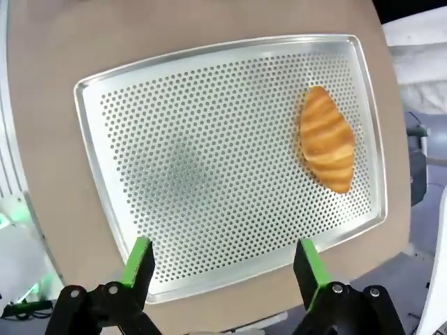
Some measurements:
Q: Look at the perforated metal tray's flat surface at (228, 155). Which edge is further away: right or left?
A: right
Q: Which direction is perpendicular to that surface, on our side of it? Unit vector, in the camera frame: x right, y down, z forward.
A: (0.17, 0.11, -0.98)
